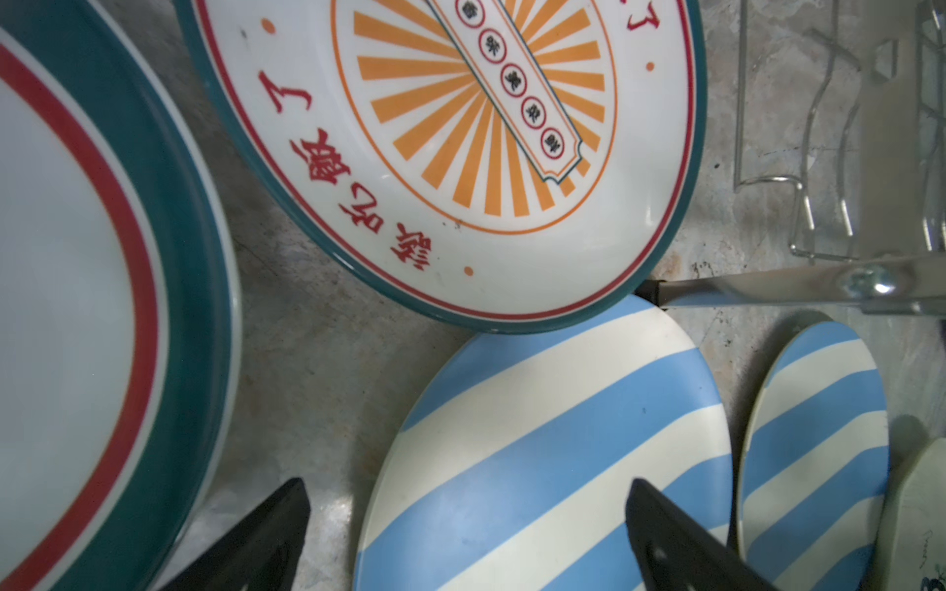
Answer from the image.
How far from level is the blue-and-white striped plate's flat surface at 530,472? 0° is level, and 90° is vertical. 1 degree
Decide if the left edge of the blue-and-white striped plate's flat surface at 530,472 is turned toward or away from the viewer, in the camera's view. toward the viewer
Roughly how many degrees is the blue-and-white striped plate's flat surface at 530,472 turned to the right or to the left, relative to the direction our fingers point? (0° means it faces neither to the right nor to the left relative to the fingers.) 25 degrees to the right
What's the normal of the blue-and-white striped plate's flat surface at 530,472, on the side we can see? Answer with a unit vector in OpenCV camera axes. [0.41, 0.00, -0.91]
